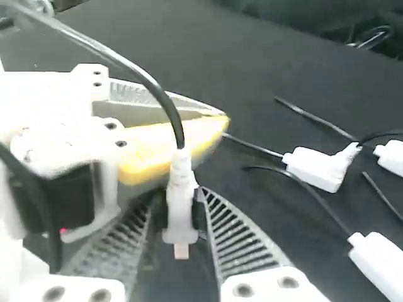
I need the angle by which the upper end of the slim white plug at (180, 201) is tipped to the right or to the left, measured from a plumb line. Right by 17°.
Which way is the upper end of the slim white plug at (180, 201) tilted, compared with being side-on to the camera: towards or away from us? Towards.
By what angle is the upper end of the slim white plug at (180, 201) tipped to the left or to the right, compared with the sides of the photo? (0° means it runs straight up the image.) 0°.
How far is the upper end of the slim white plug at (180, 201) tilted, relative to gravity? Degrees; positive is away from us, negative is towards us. 31
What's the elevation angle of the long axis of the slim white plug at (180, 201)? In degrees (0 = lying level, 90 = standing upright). 56°.
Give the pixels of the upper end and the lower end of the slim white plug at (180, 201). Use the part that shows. (180, 148) and (180, 259)
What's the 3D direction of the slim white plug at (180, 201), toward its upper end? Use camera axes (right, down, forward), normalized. x=0.03, y=-0.95, z=-0.32
